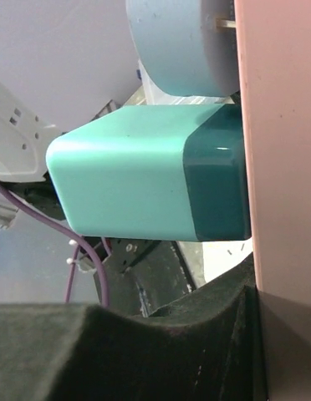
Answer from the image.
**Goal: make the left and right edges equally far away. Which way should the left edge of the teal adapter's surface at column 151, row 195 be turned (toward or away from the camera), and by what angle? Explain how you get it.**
Normal (right, down, forward): x=-0.43, y=0.43, z=-0.79
Result: Turn it 29° toward the camera.

